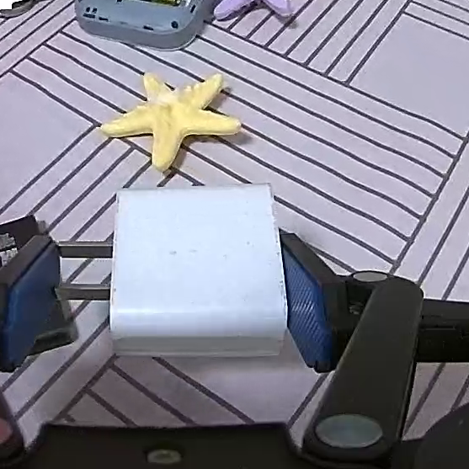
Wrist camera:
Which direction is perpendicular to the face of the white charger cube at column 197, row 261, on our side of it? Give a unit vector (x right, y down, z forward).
[0.04, -0.55, -0.83]
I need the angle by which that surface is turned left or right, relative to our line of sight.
0°
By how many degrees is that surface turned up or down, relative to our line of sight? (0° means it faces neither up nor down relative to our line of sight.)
31° up
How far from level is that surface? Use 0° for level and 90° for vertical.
3°
